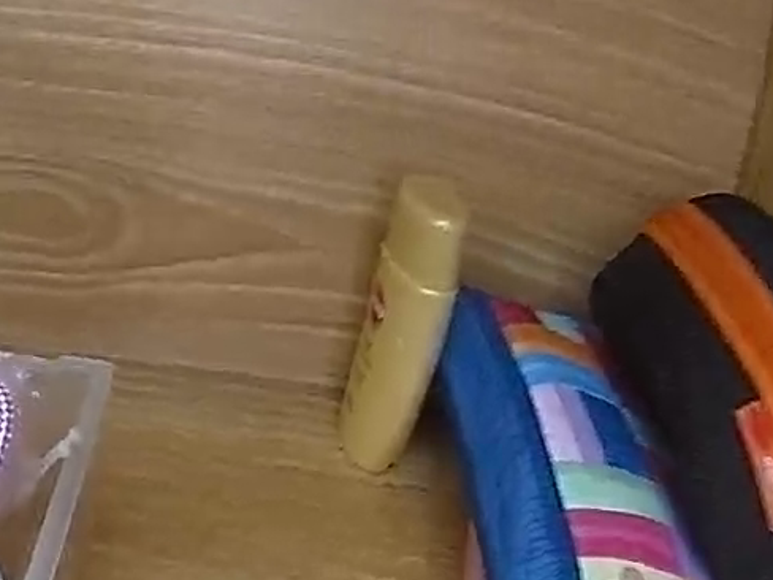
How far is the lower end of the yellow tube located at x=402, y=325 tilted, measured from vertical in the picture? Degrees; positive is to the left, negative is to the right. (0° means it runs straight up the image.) 14
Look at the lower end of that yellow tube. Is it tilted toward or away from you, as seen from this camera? Away from me
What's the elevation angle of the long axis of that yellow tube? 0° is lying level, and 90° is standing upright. 88°
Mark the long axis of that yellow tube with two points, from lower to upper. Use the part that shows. x=361, y=473 and x=434, y=176
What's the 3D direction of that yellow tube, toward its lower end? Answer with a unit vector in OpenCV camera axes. x=-0.23, y=0.88, z=0.42
